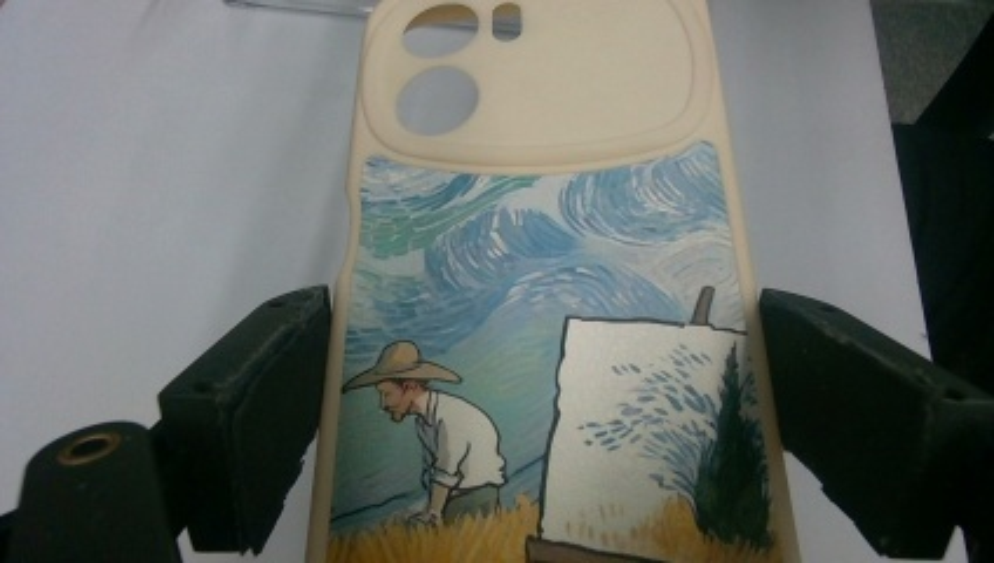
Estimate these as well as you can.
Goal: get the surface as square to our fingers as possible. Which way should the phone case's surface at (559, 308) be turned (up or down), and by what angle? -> turn it 38 degrees down
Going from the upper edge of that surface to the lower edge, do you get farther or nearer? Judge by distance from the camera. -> nearer
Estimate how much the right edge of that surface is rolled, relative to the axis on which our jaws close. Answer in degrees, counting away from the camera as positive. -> 0
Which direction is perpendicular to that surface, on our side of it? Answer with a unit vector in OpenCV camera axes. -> (0.01, -0.35, -0.94)
